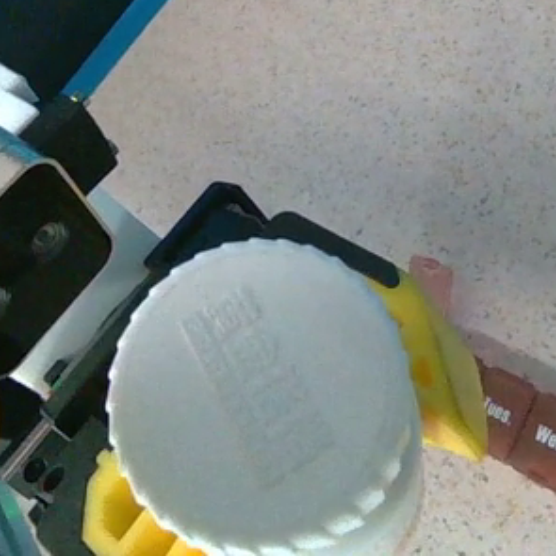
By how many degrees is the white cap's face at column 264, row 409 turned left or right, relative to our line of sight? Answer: Left by 4 degrees
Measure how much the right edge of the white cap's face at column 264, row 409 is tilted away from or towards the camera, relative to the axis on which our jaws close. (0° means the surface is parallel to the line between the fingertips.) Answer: Towards the camera by 2 degrees
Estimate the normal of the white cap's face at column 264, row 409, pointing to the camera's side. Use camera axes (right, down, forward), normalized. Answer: [-0.05, -0.27, -0.96]
